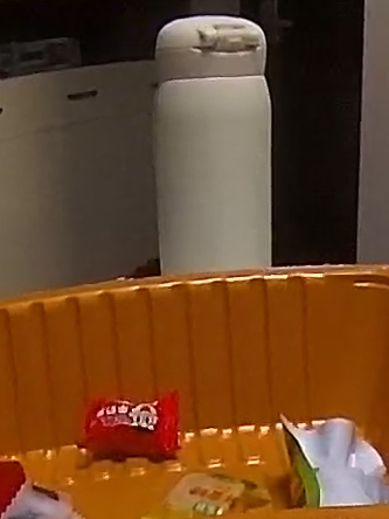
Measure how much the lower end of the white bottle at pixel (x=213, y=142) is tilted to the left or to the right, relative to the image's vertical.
1° left

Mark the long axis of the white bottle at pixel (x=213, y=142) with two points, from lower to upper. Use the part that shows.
(x=212, y=272) and (x=217, y=16)

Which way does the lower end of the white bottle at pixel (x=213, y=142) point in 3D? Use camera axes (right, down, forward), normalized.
[0.02, 0.96, 0.26]

